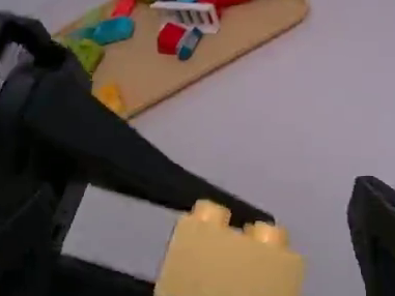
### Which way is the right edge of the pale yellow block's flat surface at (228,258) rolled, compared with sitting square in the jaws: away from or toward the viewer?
away from the viewer

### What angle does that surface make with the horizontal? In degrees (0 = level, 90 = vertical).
40°

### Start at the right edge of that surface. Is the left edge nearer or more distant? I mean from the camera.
nearer

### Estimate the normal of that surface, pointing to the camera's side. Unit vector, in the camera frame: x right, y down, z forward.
(0.14, -0.07, -0.99)

